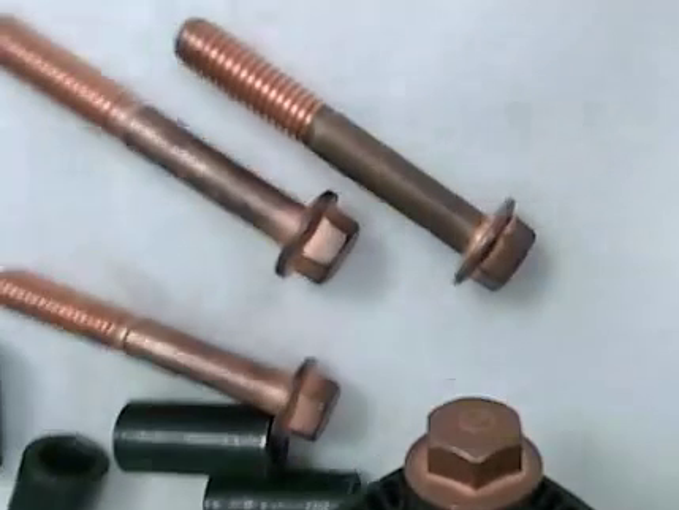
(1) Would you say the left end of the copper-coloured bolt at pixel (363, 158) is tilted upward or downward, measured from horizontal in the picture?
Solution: Upward.
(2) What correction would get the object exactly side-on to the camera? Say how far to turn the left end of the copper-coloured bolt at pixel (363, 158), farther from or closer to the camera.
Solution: Turn it 11 degrees closer to the camera.
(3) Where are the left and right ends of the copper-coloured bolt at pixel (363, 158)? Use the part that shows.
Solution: (178, 32) and (518, 266)
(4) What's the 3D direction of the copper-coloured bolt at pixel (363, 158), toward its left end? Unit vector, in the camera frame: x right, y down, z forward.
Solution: x=-0.83, y=-0.54, z=0.14
